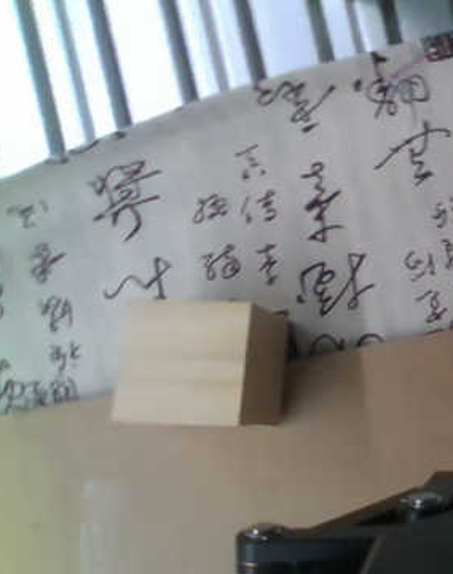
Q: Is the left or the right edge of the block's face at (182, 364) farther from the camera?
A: The left edge
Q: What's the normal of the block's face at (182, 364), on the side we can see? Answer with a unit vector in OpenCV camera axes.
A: (-0.37, -0.17, -0.91)
